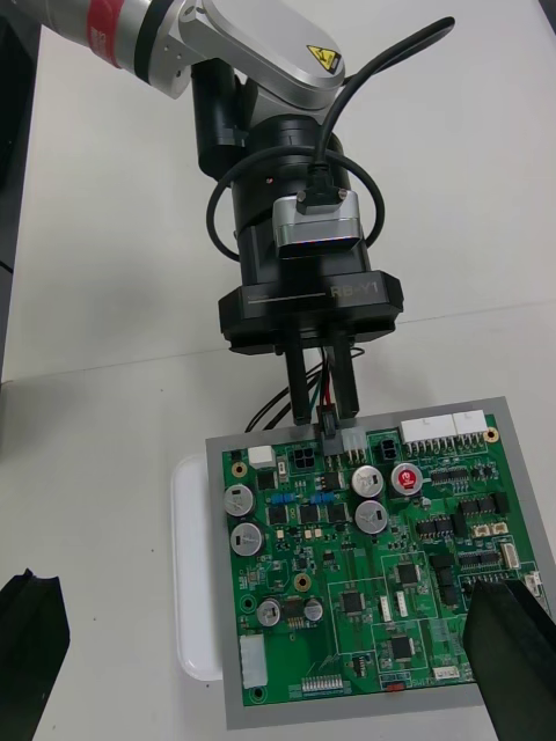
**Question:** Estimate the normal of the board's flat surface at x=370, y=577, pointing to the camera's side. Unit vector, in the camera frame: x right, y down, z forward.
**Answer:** x=-0.11, y=-0.35, z=-0.93

